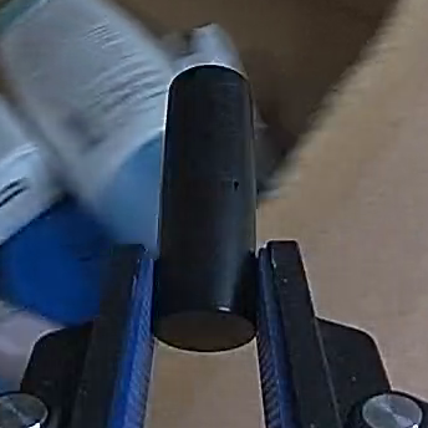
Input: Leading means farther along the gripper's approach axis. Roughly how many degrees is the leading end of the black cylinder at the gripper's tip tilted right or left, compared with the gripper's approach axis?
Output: 4° right
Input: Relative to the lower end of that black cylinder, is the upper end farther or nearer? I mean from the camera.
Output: farther
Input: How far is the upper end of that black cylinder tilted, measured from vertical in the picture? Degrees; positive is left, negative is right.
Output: -4
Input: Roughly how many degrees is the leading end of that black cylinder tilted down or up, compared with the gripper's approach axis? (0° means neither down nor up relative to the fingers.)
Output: 27° up
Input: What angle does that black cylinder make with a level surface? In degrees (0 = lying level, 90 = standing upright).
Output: 10°
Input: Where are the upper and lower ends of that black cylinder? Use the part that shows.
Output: 217,66 and 198,350
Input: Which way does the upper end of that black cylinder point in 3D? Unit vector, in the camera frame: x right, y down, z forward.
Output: [0.05, -0.80, 0.60]
